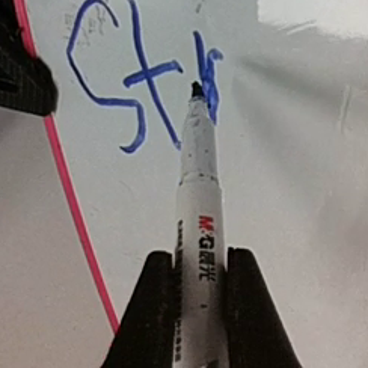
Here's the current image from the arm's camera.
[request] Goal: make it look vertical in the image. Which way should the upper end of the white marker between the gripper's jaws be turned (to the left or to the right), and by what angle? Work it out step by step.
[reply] Ends: upper [197, 83]; lower [199, 367]
Result: 0 deg
